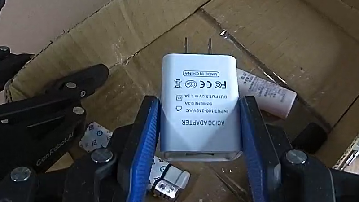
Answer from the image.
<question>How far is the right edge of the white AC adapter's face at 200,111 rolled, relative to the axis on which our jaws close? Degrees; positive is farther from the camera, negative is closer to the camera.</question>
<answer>3</answer>
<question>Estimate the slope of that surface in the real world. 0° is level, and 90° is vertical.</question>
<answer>9°.</answer>
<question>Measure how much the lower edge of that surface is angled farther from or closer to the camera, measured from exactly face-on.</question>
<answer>Closer by 14°.</answer>
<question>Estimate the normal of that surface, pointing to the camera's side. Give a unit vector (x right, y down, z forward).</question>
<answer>(-0.01, -0.28, -0.96)</answer>
